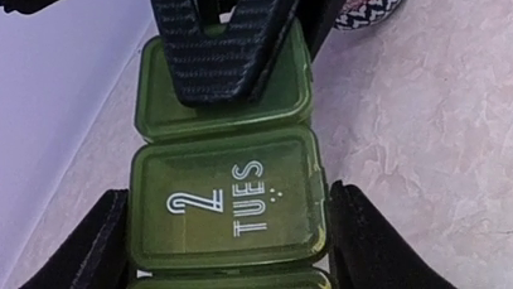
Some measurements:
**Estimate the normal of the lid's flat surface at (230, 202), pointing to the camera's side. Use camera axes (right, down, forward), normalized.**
x=-0.18, y=-0.25, z=-0.95

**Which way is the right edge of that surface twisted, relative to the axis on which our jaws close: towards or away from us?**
towards

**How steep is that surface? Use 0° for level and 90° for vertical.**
33°

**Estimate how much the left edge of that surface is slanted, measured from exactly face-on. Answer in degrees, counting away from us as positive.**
13

